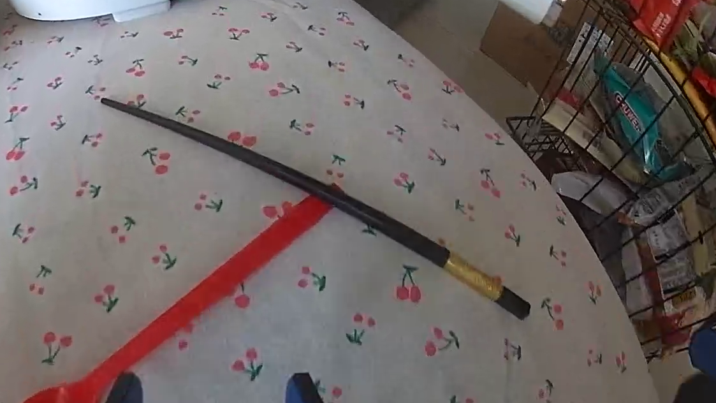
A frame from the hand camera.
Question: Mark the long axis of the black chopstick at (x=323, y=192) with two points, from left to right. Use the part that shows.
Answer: (x=101, y=99) and (x=528, y=314)

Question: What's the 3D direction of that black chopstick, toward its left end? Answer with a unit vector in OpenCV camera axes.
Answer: [-0.89, -0.45, 0.02]

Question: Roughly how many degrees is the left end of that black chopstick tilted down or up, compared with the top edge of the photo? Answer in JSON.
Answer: {"direction": "up", "degrees": 27}

